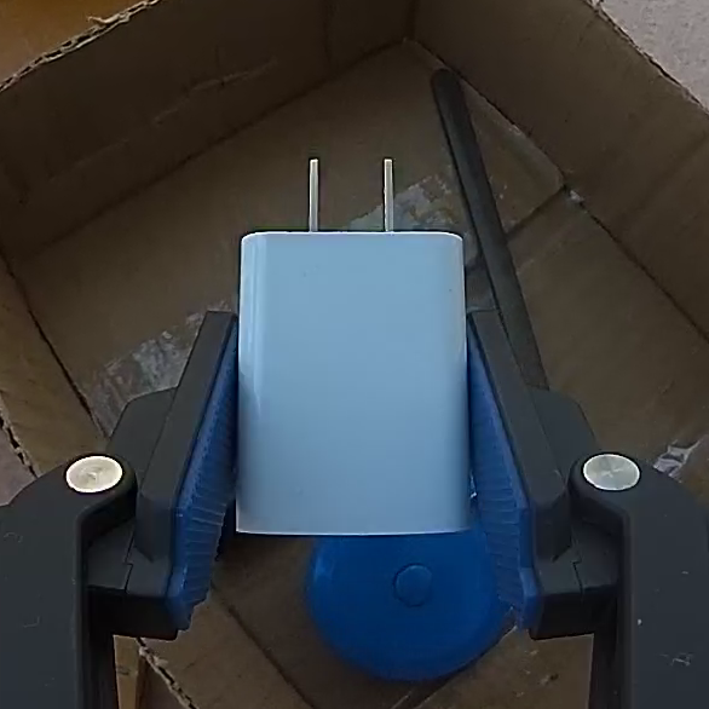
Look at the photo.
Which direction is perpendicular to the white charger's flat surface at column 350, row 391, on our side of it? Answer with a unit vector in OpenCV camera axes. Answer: x=0.00, y=-0.12, z=-0.99
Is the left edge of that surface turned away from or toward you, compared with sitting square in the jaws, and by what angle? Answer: away by 1°
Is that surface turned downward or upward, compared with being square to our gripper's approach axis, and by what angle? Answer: up by 39°
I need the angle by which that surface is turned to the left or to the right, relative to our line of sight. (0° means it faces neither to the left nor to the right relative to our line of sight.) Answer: 0°
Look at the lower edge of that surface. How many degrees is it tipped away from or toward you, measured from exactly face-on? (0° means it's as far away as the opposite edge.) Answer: toward by 4°
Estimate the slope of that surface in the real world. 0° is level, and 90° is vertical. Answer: 11°
